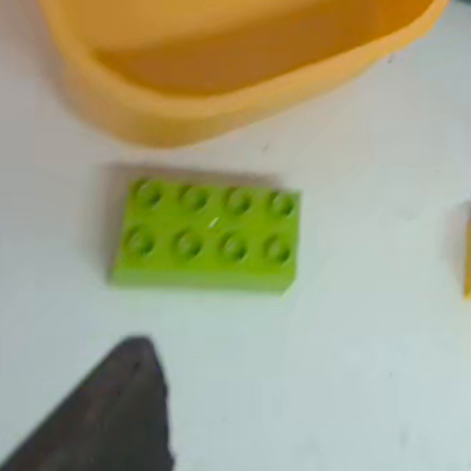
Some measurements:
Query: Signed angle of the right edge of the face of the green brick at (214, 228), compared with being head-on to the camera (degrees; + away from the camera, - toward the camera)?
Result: 11
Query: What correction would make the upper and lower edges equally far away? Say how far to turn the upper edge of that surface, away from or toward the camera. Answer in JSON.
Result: {"turn": "toward", "degrees": 17}
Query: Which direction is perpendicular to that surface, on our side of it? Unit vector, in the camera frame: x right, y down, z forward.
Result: [0.21, -0.28, -0.94]
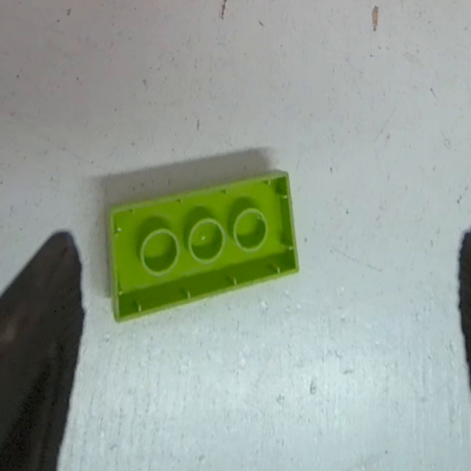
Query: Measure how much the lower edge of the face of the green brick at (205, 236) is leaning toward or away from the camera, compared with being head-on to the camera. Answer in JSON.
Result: {"direction": "away", "degrees": 16}
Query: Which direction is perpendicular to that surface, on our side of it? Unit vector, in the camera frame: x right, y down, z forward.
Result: [0.36, 0.26, -0.90]
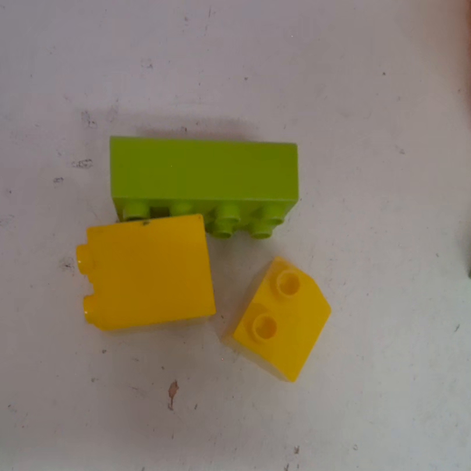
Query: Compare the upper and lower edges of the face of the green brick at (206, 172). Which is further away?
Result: upper
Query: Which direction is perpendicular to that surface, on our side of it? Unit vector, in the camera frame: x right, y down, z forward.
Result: [0.18, -0.28, -0.94]
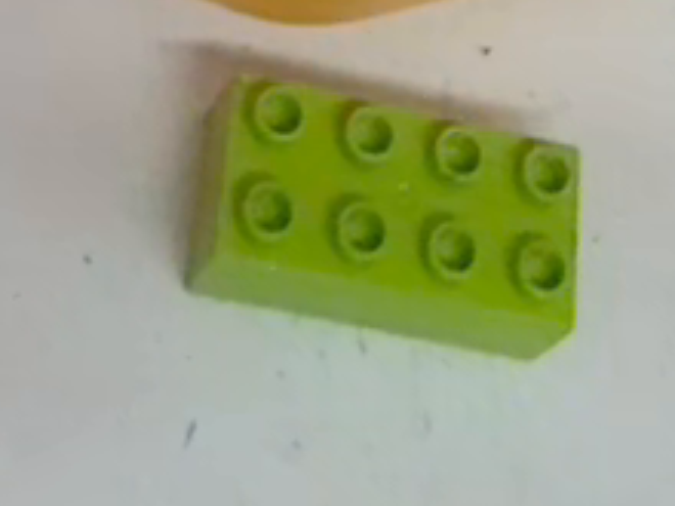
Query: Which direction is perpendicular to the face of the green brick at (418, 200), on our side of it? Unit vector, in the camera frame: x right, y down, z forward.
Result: [0.30, -0.29, -0.91]
